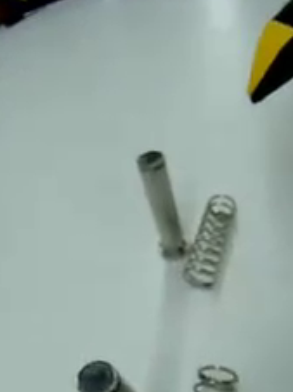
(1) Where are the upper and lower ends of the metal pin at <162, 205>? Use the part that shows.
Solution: <148, 151> and <177, 258>
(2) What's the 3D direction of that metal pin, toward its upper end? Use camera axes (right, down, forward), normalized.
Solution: (-0.23, -0.75, -0.62)
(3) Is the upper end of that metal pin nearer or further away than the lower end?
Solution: Nearer
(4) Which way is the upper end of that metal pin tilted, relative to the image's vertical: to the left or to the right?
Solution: Left
